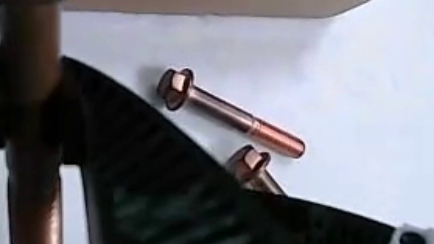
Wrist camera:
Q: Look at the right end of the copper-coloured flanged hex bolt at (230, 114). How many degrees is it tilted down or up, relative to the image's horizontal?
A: Down by 28 degrees.
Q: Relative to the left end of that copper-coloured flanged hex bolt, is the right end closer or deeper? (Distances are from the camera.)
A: Deeper.
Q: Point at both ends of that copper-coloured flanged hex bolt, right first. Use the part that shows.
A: (304, 153) and (160, 78)
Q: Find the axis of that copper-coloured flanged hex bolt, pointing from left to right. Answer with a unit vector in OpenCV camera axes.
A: [0.81, 0.41, 0.42]
